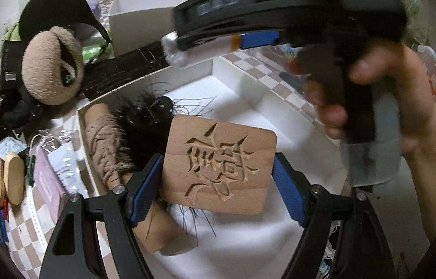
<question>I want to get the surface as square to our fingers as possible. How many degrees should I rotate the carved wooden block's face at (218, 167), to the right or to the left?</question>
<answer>turn it 1° to the right</answer>
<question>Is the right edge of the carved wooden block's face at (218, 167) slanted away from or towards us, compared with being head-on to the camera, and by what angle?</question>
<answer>1° away from us</answer>
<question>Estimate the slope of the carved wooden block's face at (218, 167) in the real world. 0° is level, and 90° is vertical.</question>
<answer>28°</answer>
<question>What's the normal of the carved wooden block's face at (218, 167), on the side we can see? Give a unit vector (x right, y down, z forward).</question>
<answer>(0.01, -0.10, -1.00)</answer>
